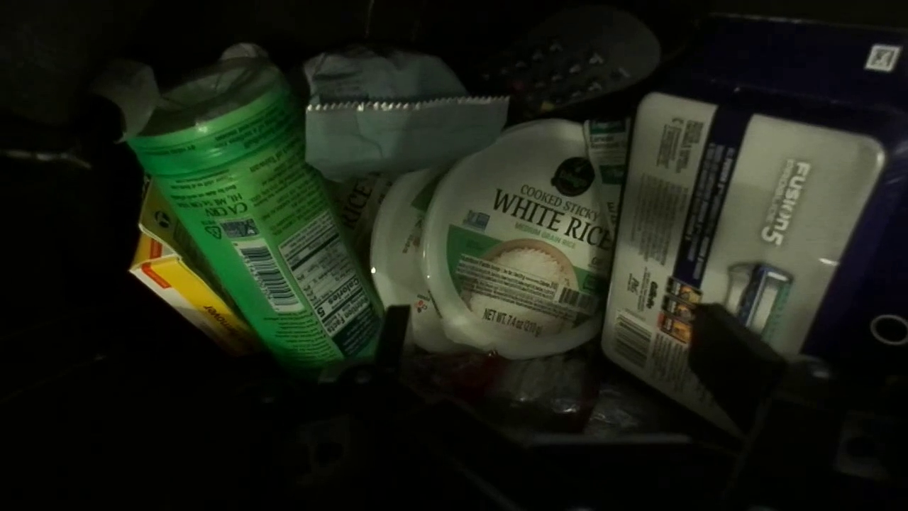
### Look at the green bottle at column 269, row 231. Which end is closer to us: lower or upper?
Upper.

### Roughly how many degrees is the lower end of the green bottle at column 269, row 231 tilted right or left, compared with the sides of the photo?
28° right.

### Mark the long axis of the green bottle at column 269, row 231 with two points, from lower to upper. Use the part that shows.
column 342, row 370 and column 186, row 73

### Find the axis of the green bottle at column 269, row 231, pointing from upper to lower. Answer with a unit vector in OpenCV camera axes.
x=0.24, y=0.80, z=0.55

